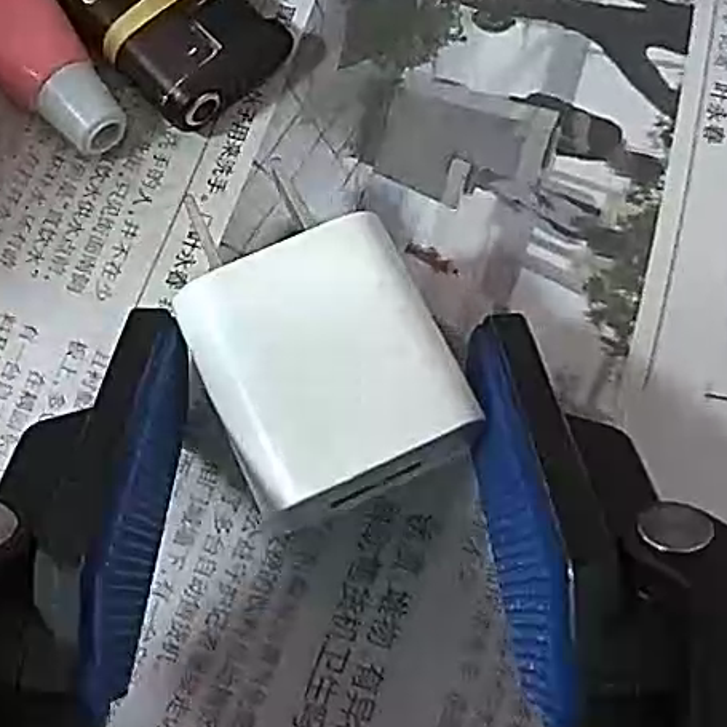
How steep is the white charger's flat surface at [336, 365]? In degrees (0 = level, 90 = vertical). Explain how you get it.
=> Normal (right, down, forward): x=-0.05, y=-0.24, z=-0.97
Up: x=-0.04, y=-0.24, z=-0.97
Result: 0 degrees
